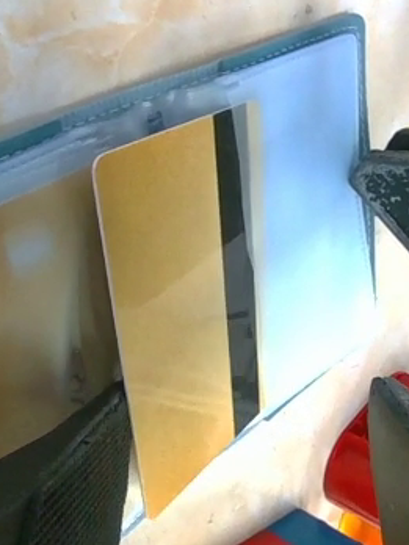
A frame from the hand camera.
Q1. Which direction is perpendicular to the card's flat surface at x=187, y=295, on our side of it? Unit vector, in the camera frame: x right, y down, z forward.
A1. [0.77, 0.20, -0.60]

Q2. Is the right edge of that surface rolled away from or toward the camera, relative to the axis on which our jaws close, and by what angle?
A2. 54° away from the camera

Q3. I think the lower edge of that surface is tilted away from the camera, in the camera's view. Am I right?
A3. yes

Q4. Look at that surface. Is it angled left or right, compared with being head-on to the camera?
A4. right

